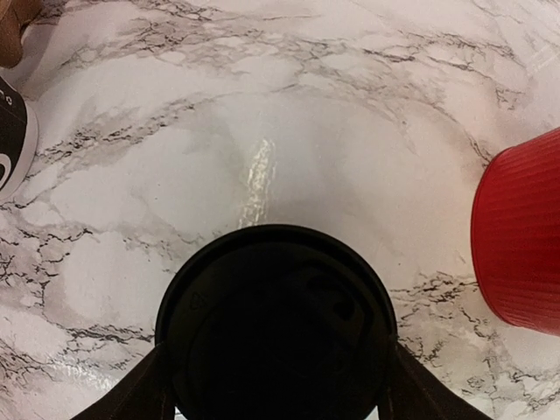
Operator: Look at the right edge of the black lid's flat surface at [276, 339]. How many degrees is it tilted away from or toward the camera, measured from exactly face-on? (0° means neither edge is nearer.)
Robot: toward the camera by 2 degrees
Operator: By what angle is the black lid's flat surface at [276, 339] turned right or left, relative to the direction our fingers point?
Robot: left by 3 degrees
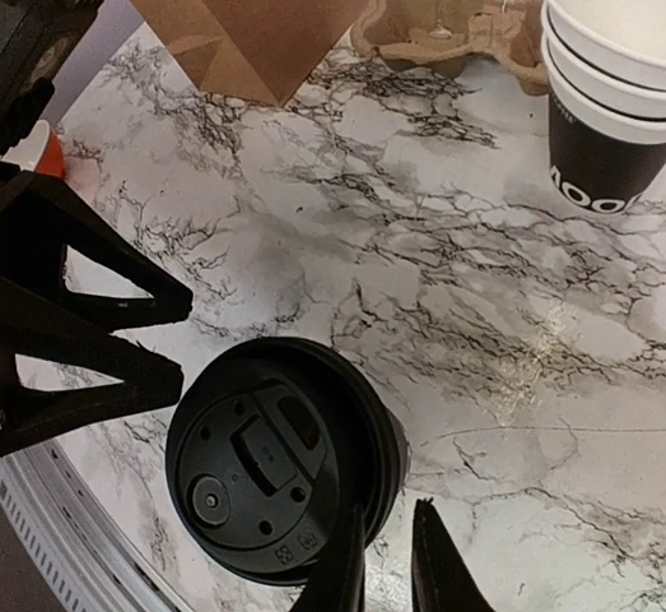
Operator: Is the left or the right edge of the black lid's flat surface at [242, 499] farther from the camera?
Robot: the left edge
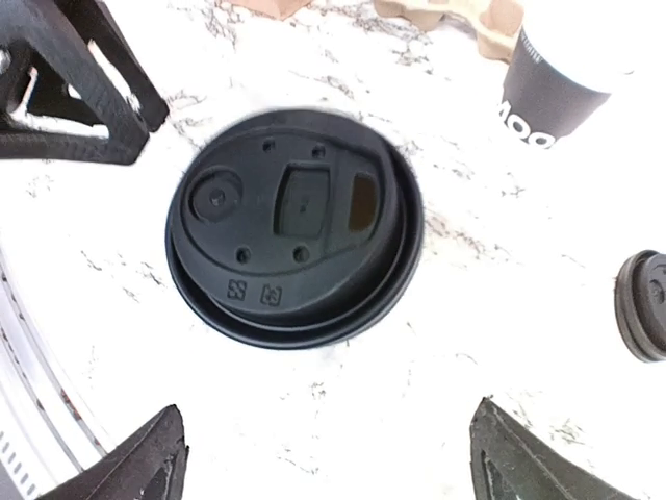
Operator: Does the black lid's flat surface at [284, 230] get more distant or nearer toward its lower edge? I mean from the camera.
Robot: nearer
